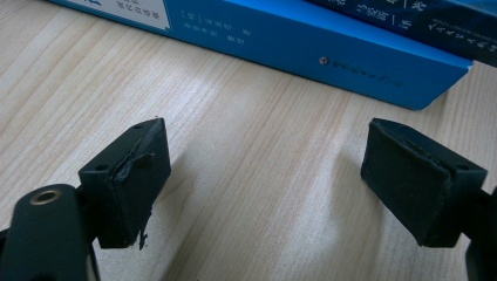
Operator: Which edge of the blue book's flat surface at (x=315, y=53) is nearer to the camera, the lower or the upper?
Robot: Upper
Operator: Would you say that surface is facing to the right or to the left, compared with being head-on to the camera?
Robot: Left
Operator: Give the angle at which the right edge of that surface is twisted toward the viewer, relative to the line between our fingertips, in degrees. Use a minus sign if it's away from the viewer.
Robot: 20
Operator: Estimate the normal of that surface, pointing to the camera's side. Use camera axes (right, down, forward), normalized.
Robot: x=-0.34, y=0.83, z=-0.44
